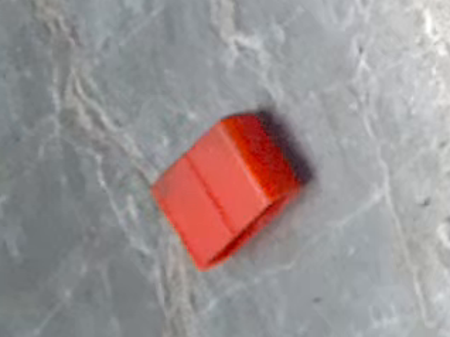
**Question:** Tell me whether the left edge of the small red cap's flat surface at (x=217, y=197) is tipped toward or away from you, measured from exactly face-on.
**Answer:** away from me

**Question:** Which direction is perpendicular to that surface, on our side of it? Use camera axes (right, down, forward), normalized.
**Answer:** x=-0.58, y=0.12, z=-0.81

